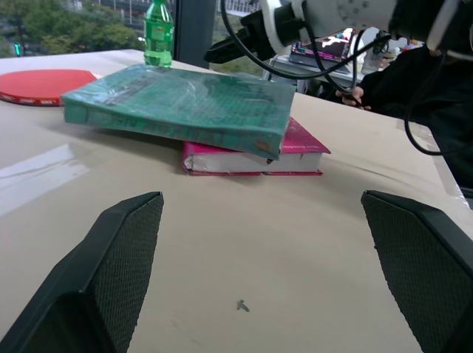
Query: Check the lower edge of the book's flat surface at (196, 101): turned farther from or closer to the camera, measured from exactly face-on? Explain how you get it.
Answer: Normal (right, down, forward): x=0.07, y=-0.82, z=-0.57
Result: Closer
